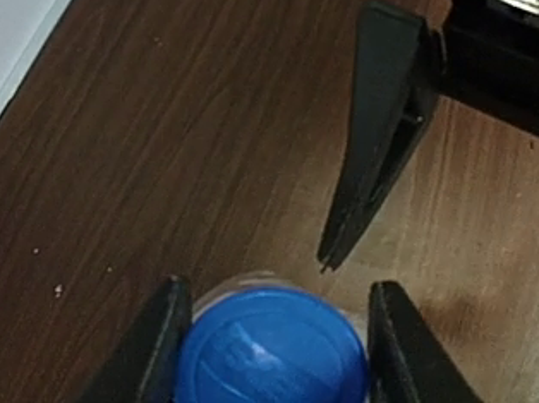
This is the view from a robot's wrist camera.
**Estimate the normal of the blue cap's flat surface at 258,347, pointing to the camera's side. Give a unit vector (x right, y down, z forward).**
x=-0.08, y=-0.32, z=-0.94

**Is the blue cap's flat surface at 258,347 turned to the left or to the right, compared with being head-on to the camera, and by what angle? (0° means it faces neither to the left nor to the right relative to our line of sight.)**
to the left by 5 deg

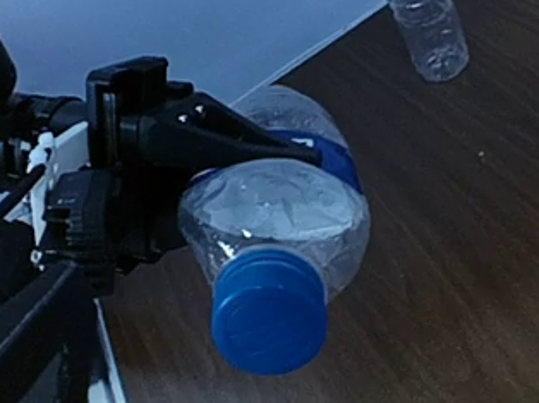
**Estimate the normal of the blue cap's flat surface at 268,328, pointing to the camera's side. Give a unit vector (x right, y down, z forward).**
x=-0.01, y=0.29, z=-0.96

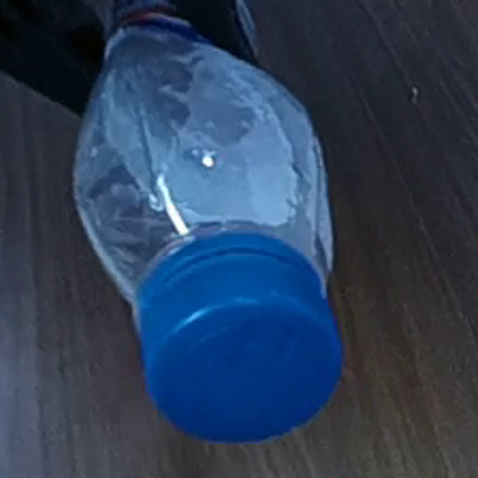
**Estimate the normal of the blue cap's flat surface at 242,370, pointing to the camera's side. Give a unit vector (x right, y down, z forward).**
x=0.11, y=0.48, z=-0.87

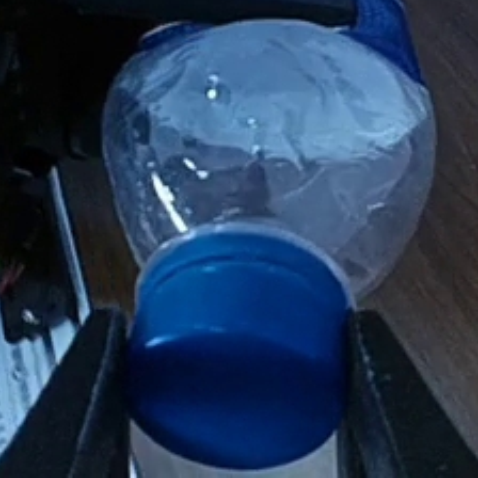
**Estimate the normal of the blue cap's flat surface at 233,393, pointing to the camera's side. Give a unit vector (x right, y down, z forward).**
x=-0.06, y=0.53, z=-0.85

